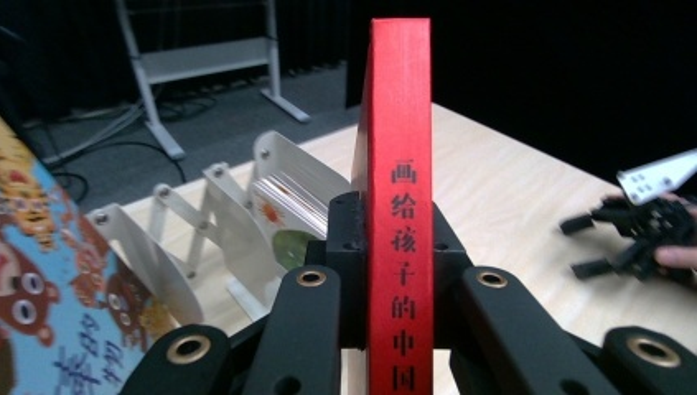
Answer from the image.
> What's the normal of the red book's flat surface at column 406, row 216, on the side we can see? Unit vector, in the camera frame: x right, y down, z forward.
[0.01, -0.11, -0.99]
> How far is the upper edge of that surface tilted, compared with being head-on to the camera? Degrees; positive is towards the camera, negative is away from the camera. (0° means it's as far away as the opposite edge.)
-4
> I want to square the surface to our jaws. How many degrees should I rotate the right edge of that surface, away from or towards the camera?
0 deg.
